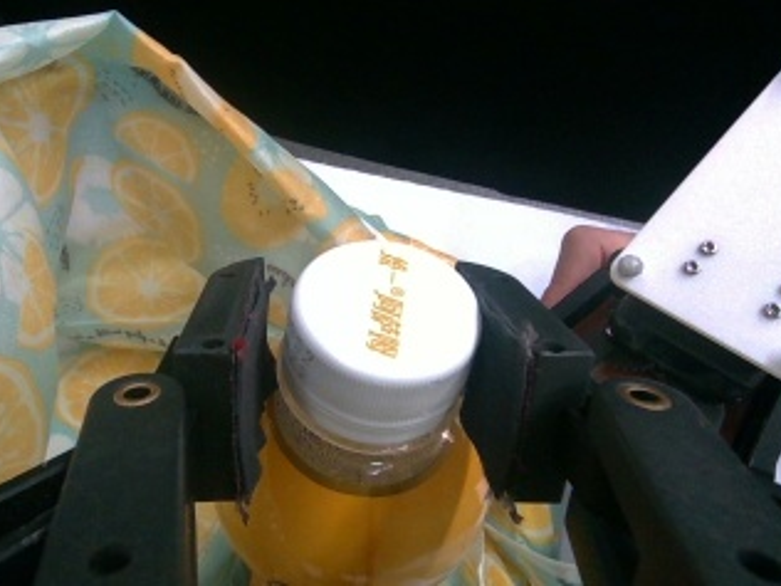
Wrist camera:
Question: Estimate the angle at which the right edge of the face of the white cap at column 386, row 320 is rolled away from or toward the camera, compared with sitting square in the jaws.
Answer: away by 5 degrees

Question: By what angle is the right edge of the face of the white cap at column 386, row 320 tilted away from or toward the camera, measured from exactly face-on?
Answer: away by 15 degrees

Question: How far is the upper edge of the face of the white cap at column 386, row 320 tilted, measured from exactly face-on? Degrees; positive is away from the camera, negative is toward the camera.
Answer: 40

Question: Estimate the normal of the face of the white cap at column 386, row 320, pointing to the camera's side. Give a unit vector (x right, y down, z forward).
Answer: (0.20, -0.67, -0.71)

